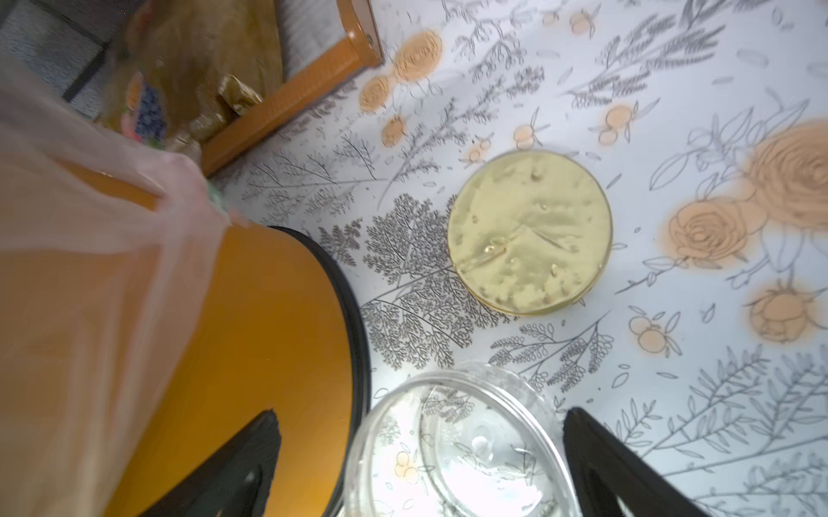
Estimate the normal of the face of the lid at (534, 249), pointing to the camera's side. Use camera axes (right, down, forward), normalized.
(-0.32, -0.12, -0.94)
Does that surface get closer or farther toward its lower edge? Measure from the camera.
closer
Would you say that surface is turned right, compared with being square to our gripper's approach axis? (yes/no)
no
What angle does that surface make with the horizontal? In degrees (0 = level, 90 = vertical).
7°
